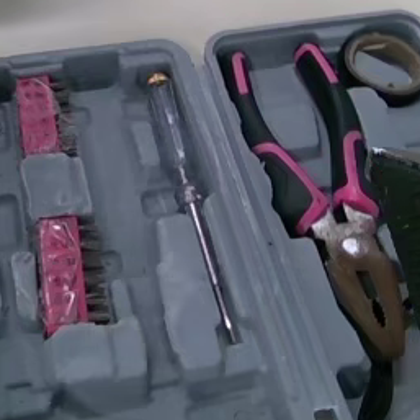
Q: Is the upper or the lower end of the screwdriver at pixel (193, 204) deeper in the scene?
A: Upper
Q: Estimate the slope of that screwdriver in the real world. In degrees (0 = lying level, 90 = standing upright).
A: 4°
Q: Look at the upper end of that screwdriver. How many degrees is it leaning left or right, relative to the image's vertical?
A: 16° left
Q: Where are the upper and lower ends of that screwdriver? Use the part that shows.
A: (154, 73) and (234, 344)
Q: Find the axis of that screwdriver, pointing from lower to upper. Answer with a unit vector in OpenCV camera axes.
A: (-0.26, -0.85, 0.46)
